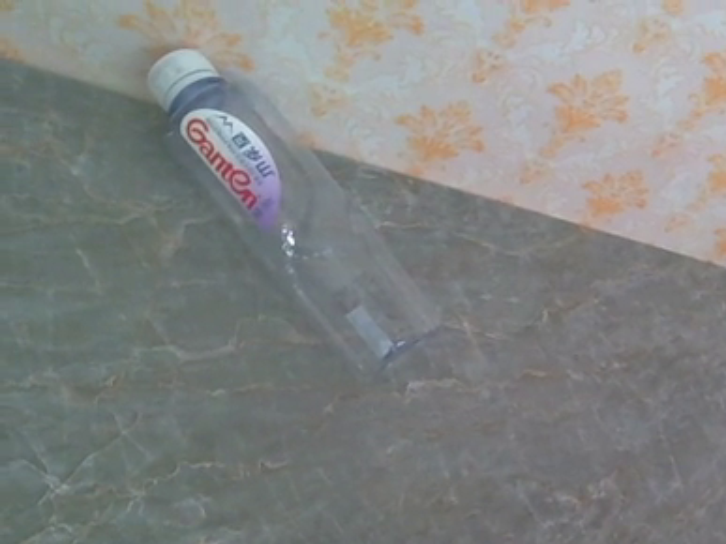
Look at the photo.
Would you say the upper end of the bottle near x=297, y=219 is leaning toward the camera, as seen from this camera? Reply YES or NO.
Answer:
NO
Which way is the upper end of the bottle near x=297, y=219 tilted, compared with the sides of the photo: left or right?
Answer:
left
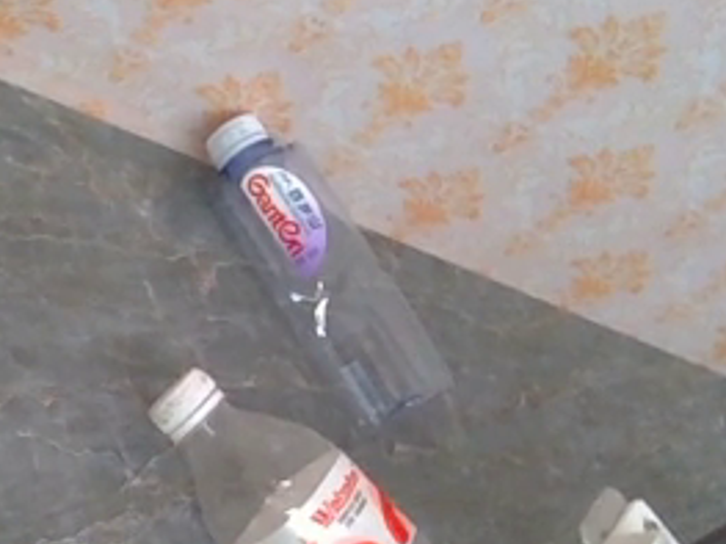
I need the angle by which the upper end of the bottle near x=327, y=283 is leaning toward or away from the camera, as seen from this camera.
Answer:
away by 5°
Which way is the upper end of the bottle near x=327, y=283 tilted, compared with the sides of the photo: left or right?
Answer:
left
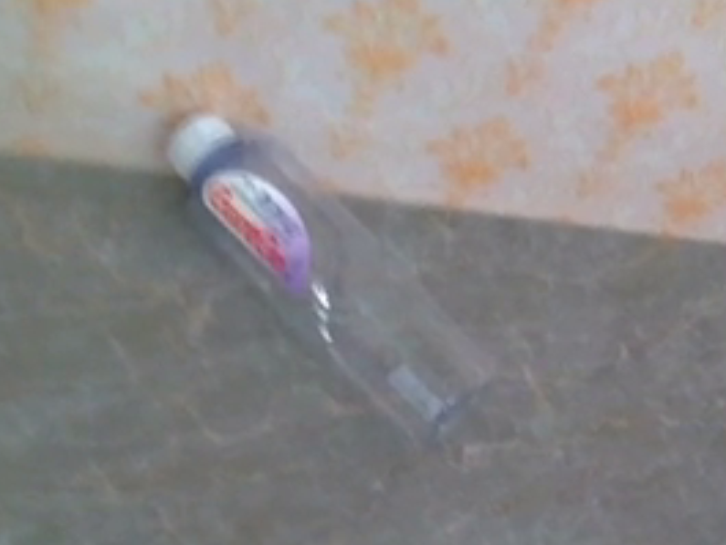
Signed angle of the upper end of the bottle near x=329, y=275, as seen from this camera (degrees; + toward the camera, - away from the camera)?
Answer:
-17
